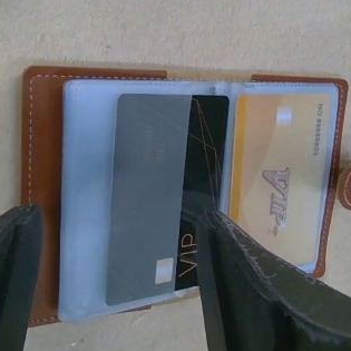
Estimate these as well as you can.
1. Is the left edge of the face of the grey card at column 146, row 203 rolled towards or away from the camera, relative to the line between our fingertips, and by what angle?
Towards by 27°
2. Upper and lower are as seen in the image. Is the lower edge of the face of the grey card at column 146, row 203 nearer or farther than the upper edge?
Farther
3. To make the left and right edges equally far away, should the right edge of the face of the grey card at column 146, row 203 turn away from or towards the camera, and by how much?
Turn it towards the camera by 29°
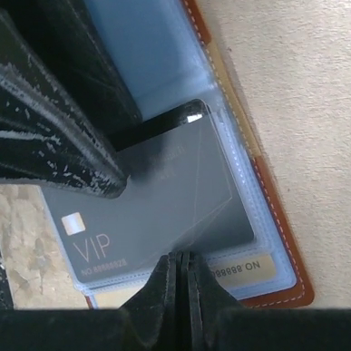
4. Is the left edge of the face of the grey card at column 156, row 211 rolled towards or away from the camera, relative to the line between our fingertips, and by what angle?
Away by 19°
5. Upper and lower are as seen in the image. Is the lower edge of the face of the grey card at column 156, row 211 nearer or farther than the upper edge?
Farther
